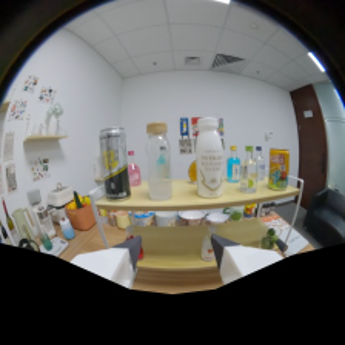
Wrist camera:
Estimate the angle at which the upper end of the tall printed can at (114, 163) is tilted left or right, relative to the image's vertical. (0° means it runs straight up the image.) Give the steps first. Ends: upper (112, 127); lower (119, 200)
Result: 6 degrees left
